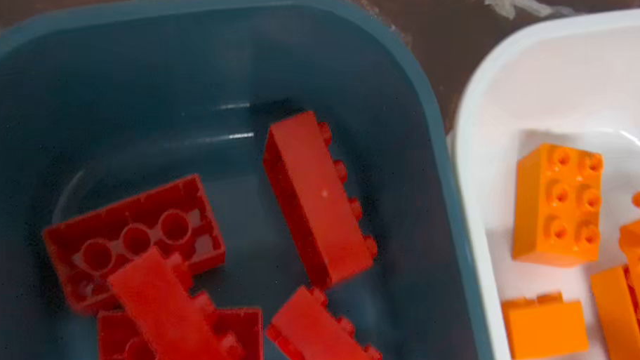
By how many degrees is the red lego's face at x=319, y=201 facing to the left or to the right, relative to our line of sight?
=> right by 12°
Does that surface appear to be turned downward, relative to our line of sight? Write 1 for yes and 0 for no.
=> 0
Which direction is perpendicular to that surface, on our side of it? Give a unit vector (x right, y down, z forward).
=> (0.19, -0.36, -0.91)
